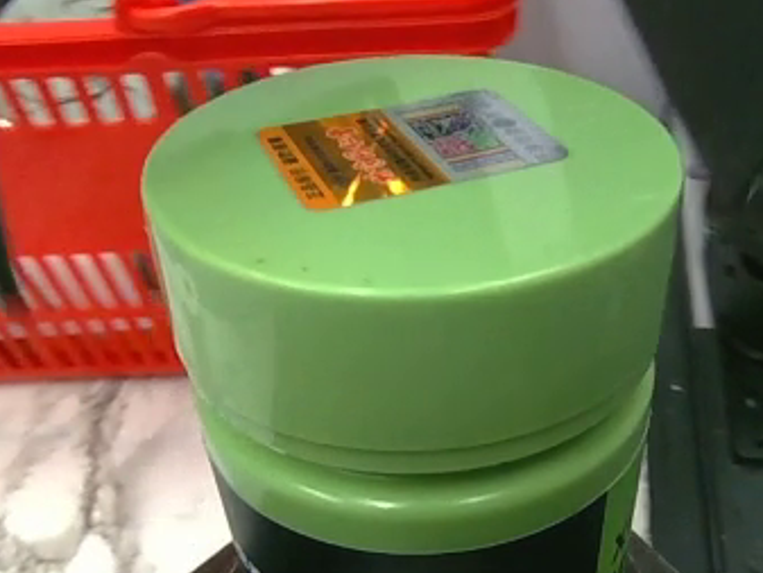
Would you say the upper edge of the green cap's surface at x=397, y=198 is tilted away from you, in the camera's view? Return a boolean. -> True
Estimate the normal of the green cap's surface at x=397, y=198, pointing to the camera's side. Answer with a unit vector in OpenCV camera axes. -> [-0.08, -0.84, -0.54]
